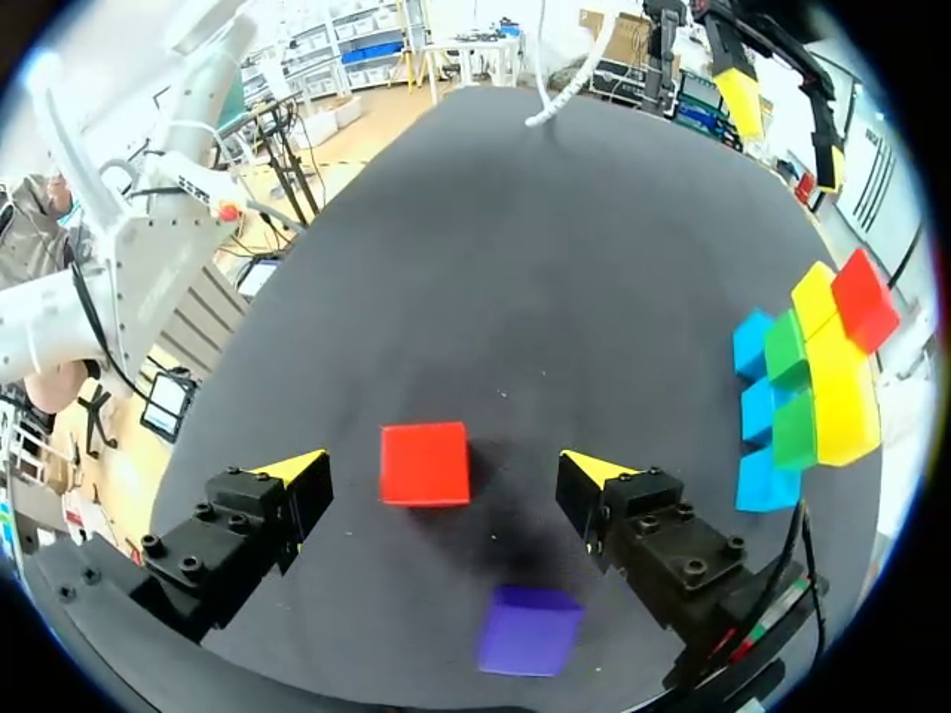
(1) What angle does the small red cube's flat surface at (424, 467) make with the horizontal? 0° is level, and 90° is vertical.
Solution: 3°
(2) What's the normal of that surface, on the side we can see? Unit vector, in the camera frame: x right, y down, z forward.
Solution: (-0.06, -0.42, -0.90)
